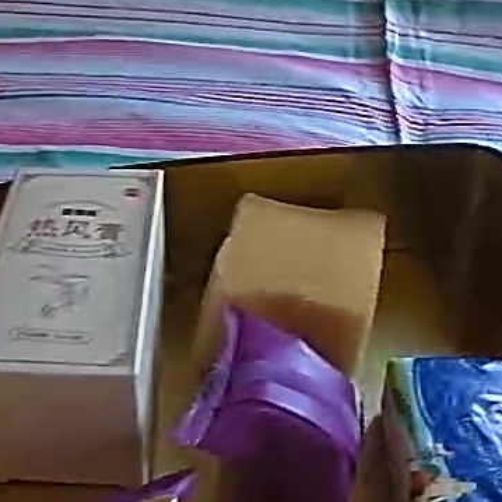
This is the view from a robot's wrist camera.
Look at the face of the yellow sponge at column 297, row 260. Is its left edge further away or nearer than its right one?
Nearer.

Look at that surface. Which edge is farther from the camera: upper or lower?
The upper edge.

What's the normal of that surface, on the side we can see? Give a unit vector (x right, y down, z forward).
(0.15, -0.76, -0.63)

